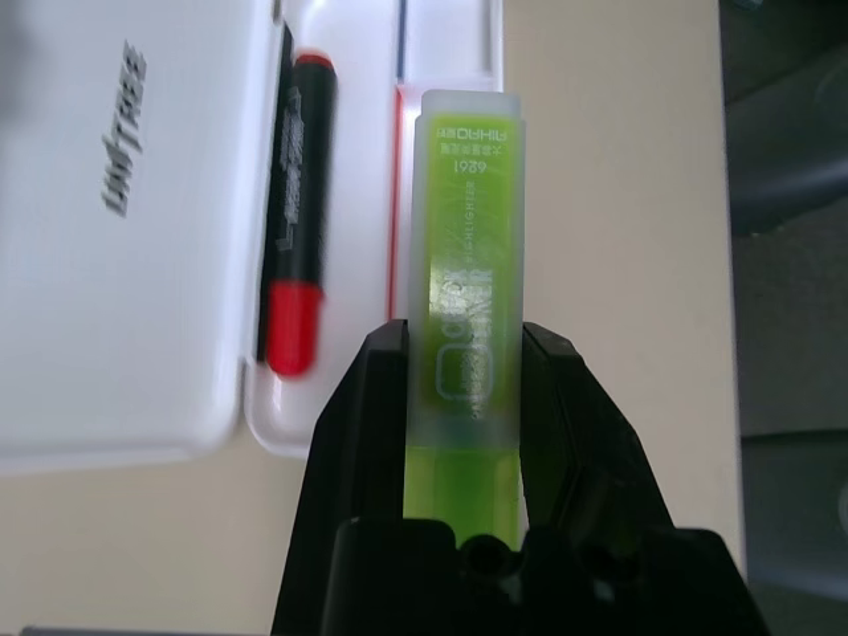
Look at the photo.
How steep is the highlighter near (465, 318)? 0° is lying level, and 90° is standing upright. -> 5 degrees
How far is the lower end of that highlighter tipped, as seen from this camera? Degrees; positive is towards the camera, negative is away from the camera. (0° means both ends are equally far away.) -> 6
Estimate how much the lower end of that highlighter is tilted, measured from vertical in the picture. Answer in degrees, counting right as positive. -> -2
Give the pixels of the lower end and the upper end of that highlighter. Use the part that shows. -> (459, 545) and (471, 89)
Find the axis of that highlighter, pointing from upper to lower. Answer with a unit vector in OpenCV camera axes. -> (-0.03, 1.00, -0.08)
